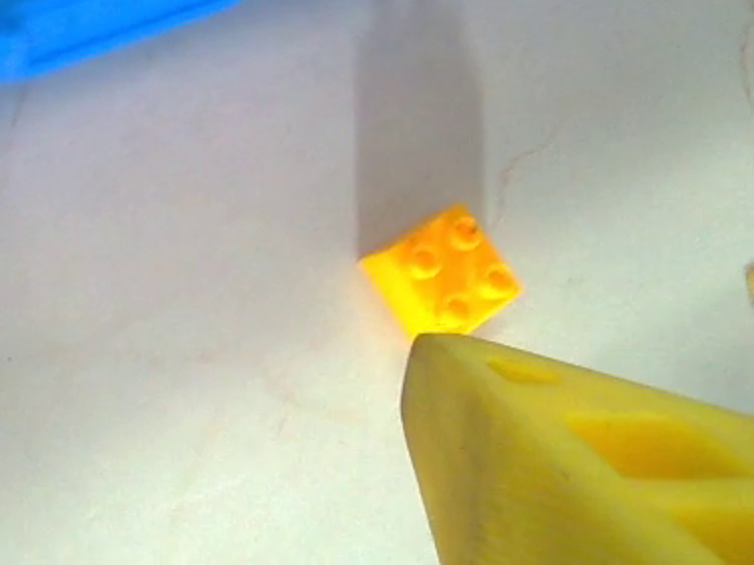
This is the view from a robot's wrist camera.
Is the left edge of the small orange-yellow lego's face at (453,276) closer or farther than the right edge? closer
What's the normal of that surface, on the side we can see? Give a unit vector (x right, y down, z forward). x=0.42, y=-0.12, z=-0.90
